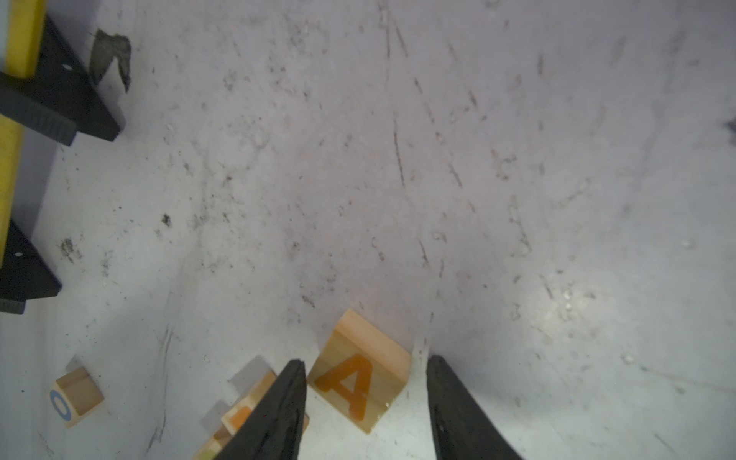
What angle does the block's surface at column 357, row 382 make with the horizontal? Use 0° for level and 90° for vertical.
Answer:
4 degrees
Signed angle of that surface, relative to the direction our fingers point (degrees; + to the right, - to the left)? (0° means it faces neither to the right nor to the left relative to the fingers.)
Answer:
-17
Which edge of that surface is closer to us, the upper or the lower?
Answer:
the upper edge
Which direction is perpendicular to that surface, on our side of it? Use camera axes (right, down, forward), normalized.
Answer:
[-0.27, 0.19, -0.94]
